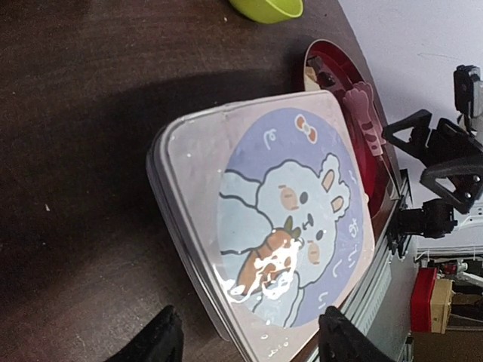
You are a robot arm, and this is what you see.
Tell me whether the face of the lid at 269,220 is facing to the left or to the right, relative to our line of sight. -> right
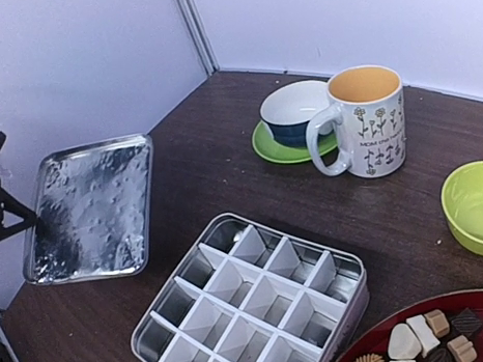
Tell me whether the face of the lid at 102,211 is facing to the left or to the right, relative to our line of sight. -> left
